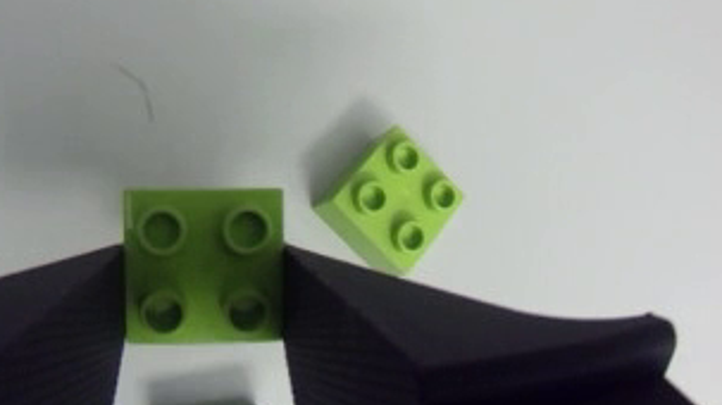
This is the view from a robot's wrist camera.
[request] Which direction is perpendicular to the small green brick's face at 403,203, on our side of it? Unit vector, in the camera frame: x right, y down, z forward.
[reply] x=0.35, y=-0.12, z=-0.93
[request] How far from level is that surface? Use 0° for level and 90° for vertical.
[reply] 2°
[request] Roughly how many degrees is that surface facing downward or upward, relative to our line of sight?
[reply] up by 7°
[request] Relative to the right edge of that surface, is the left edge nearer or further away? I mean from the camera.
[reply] nearer
